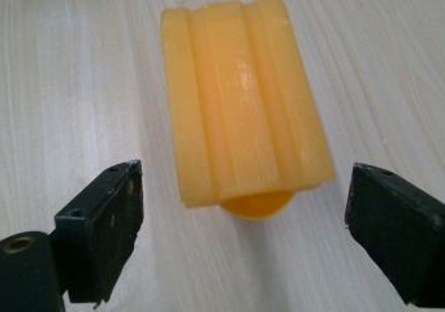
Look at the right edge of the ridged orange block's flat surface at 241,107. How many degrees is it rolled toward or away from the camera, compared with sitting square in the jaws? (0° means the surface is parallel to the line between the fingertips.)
0 degrees
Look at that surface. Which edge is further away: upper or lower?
The upper edge
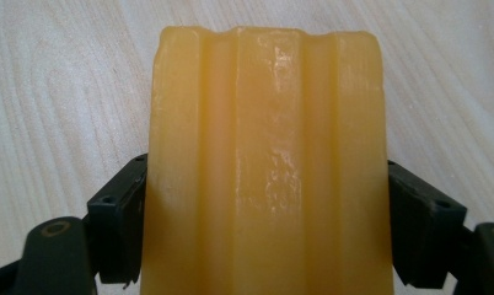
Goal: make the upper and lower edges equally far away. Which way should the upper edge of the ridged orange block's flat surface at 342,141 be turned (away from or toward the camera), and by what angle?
Turn it toward the camera by 5 degrees
